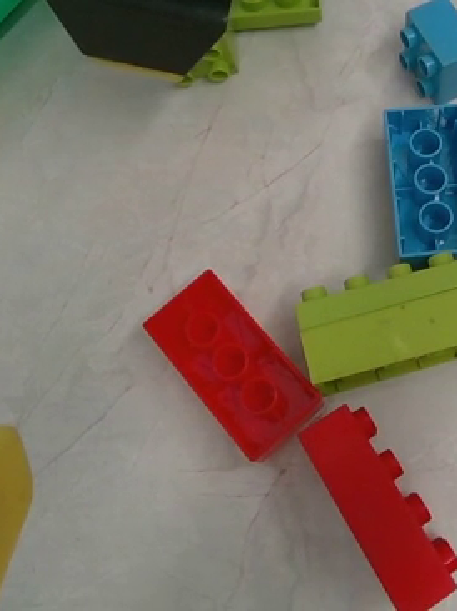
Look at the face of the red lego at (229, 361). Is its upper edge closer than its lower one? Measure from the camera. no
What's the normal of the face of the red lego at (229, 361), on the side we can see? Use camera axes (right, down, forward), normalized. x=-0.14, y=-0.25, z=-0.96
